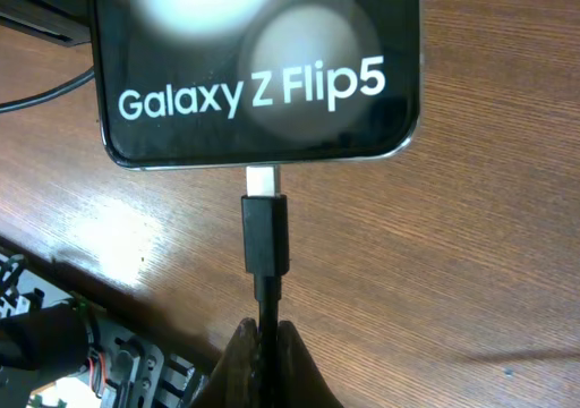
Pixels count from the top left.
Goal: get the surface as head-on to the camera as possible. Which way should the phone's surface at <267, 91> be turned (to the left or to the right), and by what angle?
Turn it to the right by 16°
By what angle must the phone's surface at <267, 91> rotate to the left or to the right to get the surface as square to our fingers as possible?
Turn it to the right by 16°
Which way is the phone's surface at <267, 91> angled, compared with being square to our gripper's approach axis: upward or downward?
Upward
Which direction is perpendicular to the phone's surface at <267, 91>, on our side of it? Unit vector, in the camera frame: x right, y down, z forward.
(-0.22, 0.16, -0.96)
